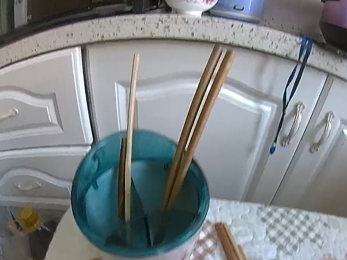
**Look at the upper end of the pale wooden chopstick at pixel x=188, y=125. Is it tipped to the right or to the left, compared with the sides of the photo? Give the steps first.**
Ends: upper x=219, y=45; lower x=162, y=209
Result: right

